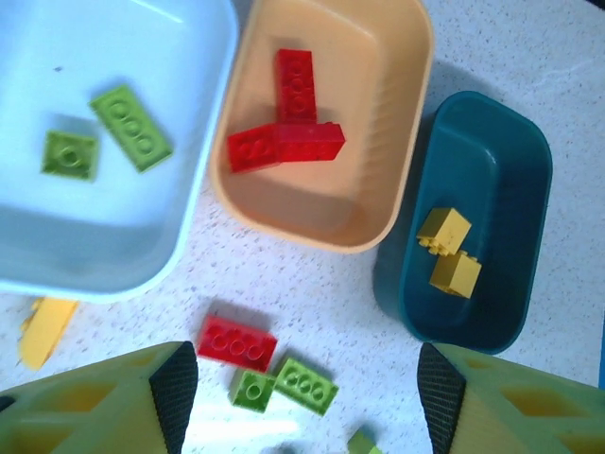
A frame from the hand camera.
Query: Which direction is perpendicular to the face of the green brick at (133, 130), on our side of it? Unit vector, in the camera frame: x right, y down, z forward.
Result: [0.27, 0.07, -0.96]
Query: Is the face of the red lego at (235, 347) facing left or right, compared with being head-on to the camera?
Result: right
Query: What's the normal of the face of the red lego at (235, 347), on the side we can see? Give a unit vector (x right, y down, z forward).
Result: [0.34, 0.05, -0.94]
